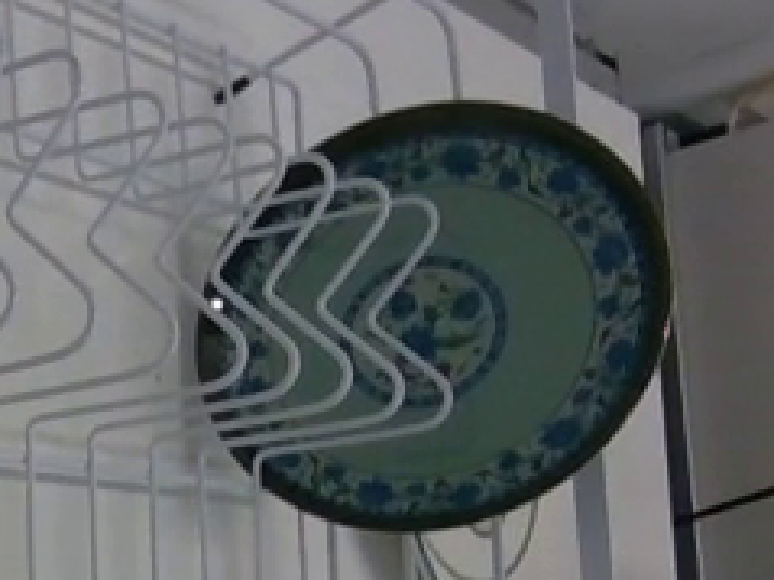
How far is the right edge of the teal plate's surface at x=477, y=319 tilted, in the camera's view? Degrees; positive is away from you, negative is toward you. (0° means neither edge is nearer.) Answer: -10
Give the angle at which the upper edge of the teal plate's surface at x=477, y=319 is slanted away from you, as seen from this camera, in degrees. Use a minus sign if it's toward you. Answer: 0
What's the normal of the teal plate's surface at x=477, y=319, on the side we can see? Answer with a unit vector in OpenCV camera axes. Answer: (-0.23, -0.02, -0.97)
